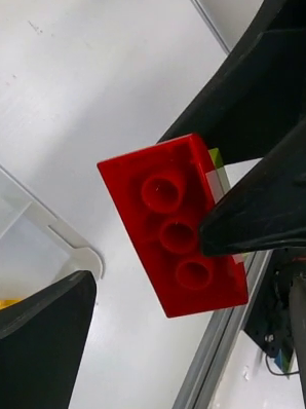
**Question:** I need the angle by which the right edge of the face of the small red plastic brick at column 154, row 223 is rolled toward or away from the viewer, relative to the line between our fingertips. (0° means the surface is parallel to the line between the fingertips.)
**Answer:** 2 deg away

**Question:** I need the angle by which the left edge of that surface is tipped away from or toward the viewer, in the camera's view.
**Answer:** 5 deg away

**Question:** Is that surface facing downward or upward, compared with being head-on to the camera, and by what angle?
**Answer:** 21 deg down

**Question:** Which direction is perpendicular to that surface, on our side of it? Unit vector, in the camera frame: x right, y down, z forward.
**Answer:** (-0.08, 0.31, -0.95)

